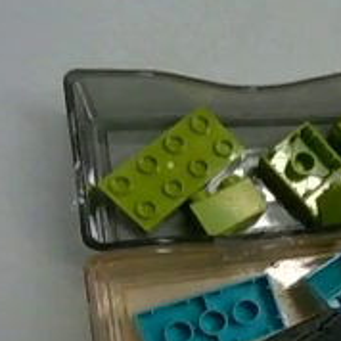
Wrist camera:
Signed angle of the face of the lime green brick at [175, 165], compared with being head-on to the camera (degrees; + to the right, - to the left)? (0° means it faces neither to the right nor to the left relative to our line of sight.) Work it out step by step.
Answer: Normal (right, down, forward): x=-0.03, y=-0.21, z=-0.98
Result: -1
